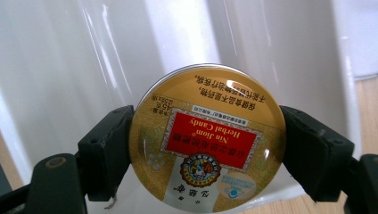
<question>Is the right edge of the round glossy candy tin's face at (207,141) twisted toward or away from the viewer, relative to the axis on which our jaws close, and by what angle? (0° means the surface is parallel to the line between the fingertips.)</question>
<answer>1 degree away</answer>
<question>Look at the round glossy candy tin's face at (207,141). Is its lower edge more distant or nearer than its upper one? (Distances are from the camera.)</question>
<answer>more distant</answer>
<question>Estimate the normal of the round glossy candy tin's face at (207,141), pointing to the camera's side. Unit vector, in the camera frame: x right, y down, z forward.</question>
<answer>(0.02, 0.21, -0.98)</answer>
